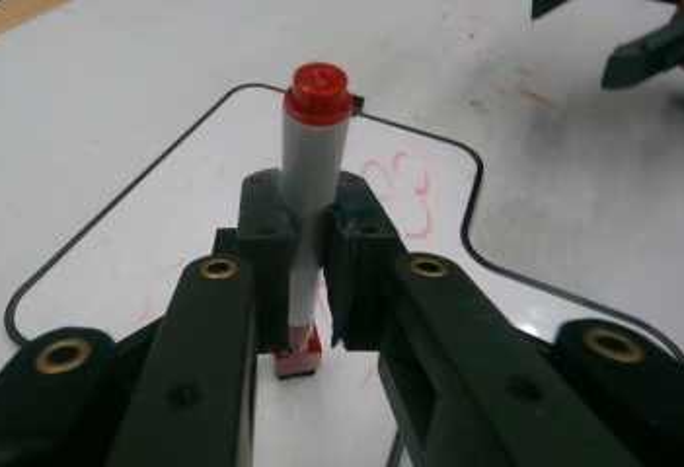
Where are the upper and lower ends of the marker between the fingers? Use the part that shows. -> (318,62) and (299,378)
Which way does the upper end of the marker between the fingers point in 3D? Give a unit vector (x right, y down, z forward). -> [0.10, -0.74, -0.67]
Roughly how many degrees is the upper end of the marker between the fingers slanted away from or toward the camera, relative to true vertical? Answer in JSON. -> {"direction": "away", "degrees": 7}
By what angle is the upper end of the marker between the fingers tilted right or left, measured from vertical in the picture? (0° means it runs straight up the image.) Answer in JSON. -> {"direction": "right", "degrees": 4}
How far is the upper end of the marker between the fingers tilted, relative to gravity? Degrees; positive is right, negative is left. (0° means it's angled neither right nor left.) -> -3
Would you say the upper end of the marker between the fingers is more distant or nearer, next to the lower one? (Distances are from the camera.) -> nearer
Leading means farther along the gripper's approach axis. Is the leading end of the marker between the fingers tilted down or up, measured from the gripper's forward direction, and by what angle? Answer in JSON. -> {"direction": "down", "degrees": 65}
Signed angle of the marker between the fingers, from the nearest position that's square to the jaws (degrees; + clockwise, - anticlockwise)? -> 0
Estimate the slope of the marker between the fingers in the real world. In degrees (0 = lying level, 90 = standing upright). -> 82°
